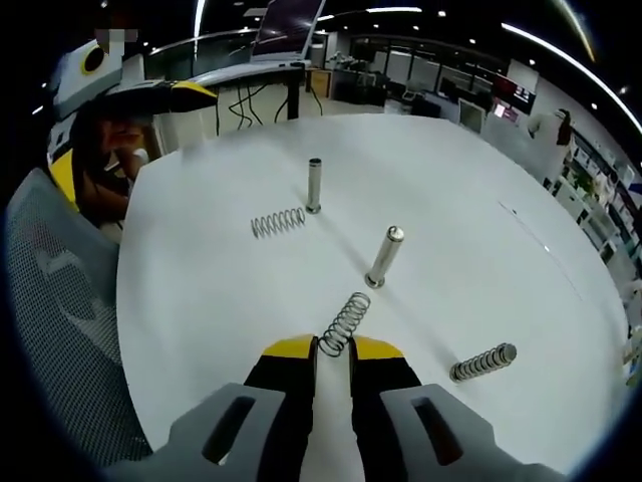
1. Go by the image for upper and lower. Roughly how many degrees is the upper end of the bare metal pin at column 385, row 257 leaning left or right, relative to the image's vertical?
Right by 25°.
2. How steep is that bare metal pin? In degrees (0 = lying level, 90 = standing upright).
89°.
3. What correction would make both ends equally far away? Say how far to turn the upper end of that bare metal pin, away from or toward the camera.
Turn it away from the camera by 50°.
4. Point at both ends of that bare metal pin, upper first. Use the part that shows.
column 398, row 227 and column 370, row 287
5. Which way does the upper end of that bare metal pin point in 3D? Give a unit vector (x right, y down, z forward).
(0.05, -0.66, -0.75)
